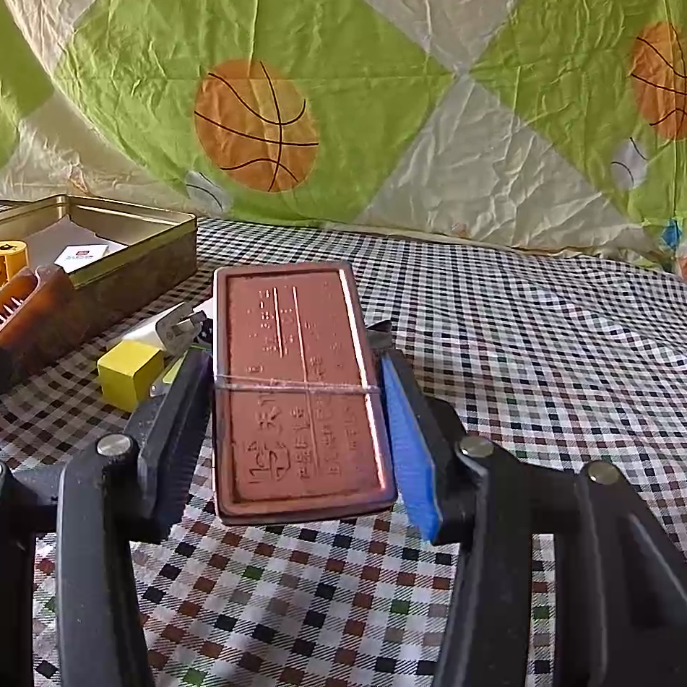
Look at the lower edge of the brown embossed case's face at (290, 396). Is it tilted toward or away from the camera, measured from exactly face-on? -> Toward the camera.
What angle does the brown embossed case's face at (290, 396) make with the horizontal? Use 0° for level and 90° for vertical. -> 31°.
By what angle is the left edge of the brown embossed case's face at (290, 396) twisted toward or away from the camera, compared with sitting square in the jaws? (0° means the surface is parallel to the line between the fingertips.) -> 0°.
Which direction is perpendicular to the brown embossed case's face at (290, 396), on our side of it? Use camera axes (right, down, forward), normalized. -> [0.10, -0.47, -0.88]
